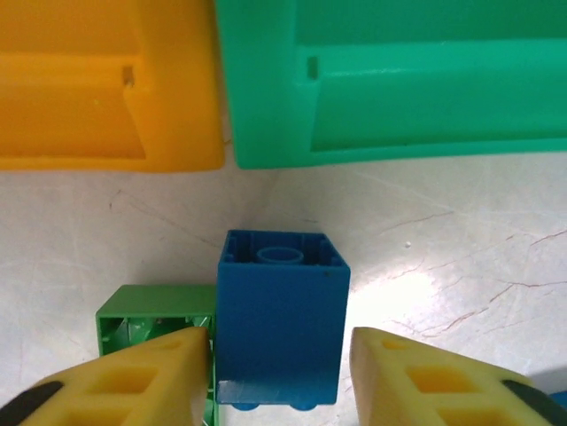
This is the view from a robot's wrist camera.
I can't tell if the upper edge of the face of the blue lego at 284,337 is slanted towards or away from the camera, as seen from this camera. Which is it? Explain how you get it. Normal (right, down, forward): [0.06, 0.12, -0.99]
Result: towards the camera
